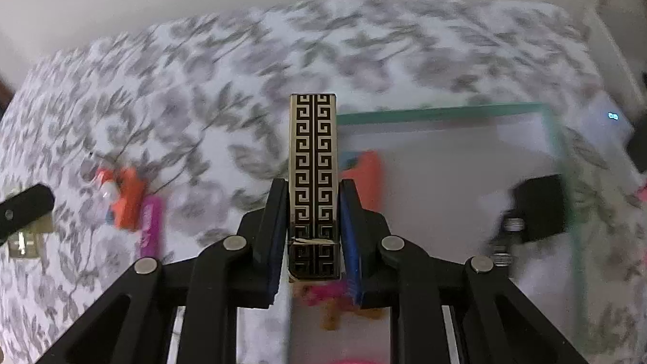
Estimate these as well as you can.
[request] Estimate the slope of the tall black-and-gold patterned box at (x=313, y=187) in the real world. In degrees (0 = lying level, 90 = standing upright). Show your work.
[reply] Ends: upper (x=314, y=93); lower (x=312, y=280)
Axis, lower to upper (right, down, forward): x=0.00, y=-0.99, z=0.17
Up: x=-0.15, y=-0.34, z=-0.93
Result: 10°.
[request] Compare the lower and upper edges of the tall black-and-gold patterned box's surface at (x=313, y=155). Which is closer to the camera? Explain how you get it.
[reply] Normal (right, down, forward): x=0.04, y=-0.22, z=-0.98
Result: The lower edge.
